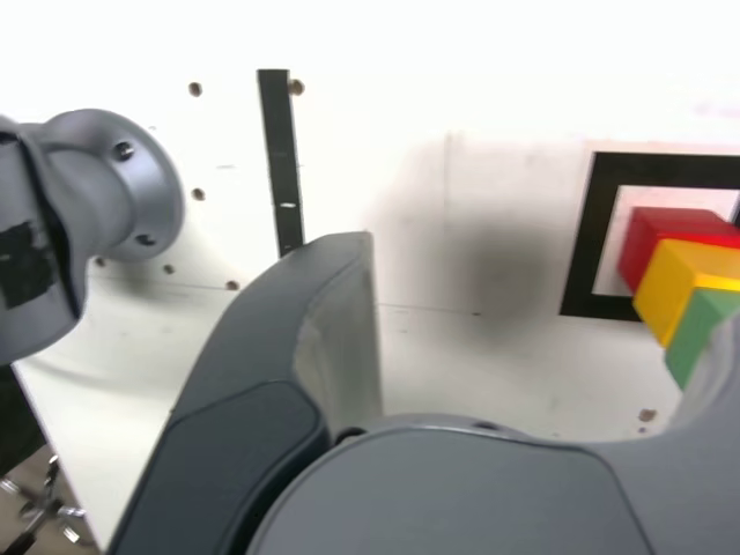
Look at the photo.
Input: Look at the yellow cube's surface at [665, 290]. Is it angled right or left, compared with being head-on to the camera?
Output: Left
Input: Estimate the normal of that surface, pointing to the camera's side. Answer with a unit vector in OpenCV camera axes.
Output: [-0.99, -0.07, 0.14]
